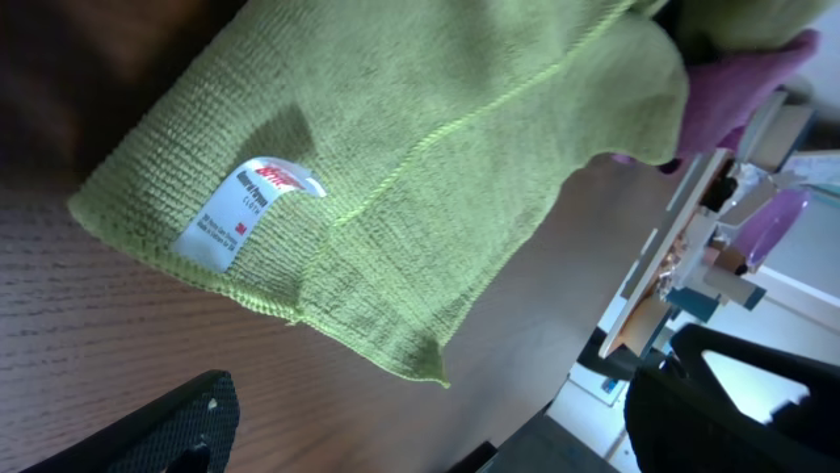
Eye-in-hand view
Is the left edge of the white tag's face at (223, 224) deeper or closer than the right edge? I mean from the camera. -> closer
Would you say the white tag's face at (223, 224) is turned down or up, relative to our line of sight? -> down
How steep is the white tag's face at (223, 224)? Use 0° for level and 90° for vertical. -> 7 deg
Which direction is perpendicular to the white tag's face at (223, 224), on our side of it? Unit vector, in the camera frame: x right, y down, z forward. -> (0.75, 0.51, -0.43)
